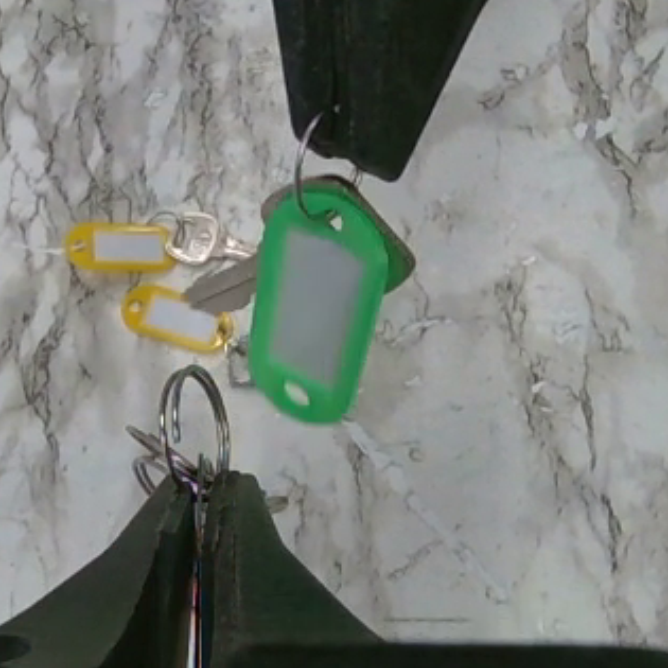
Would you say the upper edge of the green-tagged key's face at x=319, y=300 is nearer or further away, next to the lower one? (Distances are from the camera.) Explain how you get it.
Normal (right, down, forward): [-0.27, 0.35, -0.90]
Result: Nearer.
